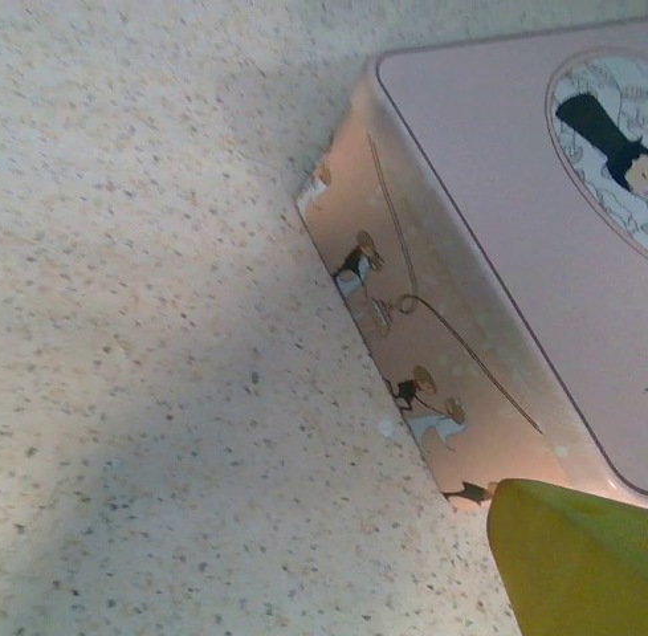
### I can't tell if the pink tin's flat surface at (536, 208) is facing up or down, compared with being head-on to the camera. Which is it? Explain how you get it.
Normal (right, down, forward): [0.39, -0.37, -0.84]
Result: Up.

